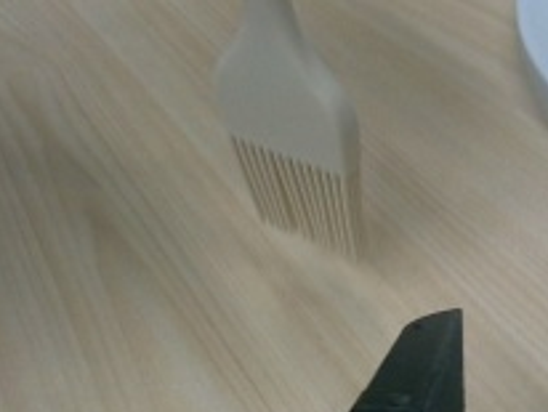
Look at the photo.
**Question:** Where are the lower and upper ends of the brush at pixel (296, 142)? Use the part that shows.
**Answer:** (337, 263) and (250, 1)

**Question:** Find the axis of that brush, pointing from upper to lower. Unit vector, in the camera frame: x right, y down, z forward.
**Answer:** [0.28, 0.85, 0.45]

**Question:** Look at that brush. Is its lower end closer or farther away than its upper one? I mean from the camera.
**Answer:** farther away

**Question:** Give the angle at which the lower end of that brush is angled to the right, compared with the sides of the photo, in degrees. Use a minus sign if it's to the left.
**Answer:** 18

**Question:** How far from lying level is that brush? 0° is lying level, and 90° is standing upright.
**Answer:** 72°

